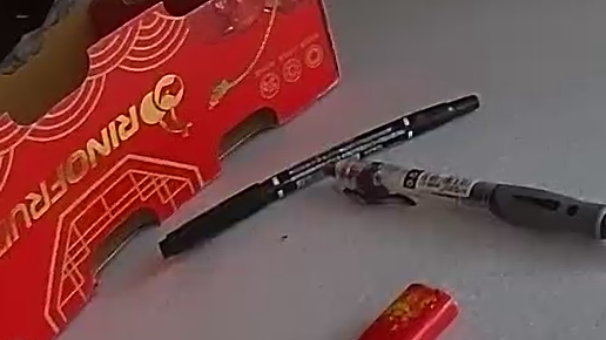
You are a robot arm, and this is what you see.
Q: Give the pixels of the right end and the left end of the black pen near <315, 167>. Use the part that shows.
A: <478, 99> and <161, 252>
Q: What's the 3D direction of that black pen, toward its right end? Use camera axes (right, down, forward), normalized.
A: (0.91, -0.40, 0.08)
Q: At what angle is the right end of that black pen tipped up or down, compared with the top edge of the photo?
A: up by 26°
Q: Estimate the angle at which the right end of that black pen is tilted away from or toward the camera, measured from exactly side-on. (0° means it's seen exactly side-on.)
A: away from the camera by 6°
